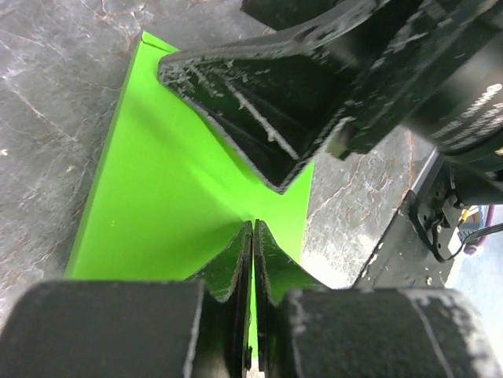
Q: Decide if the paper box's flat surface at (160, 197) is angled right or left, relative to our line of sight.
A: Right.
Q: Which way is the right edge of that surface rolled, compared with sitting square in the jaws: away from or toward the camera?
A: Away.
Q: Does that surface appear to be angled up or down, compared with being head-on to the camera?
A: Up.
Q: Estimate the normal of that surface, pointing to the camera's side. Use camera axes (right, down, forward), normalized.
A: (0.41, -0.17, -0.90)
